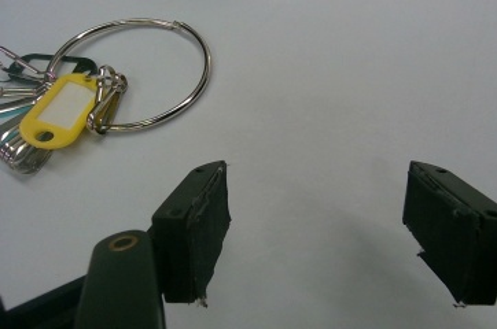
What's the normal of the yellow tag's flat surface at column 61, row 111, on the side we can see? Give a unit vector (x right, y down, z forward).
[0.24, -0.51, -0.83]
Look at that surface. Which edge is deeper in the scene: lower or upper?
The upper edge
